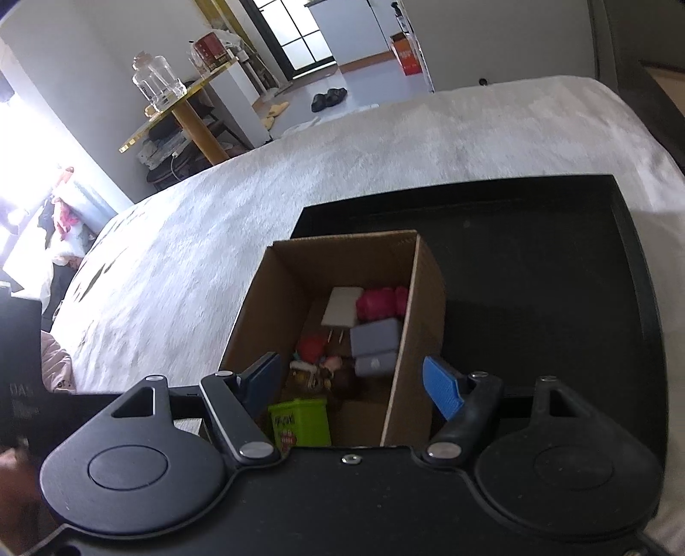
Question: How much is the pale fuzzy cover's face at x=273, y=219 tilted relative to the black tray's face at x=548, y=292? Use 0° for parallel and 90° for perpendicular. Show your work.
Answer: Normal (right, down, forward): x=-0.41, y=-0.58, z=-0.71
Other normal: x=-0.41, y=-0.54, z=-0.74
Result: 3 degrees

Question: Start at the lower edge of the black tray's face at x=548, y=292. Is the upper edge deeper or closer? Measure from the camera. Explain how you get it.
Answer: Normal (right, down, forward): x=-0.41, y=-0.54, z=-0.74
Result: Deeper

